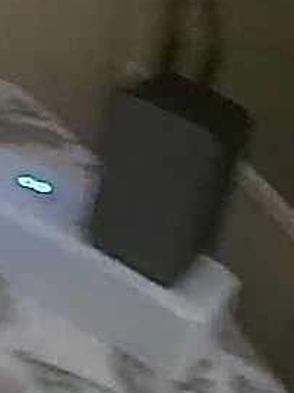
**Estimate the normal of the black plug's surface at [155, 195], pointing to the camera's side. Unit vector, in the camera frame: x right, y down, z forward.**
x=-0.37, y=0.36, z=-0.86

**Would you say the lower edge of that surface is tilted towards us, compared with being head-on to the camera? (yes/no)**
No.

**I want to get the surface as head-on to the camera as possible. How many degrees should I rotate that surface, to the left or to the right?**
Turn it right by 23 degrees.

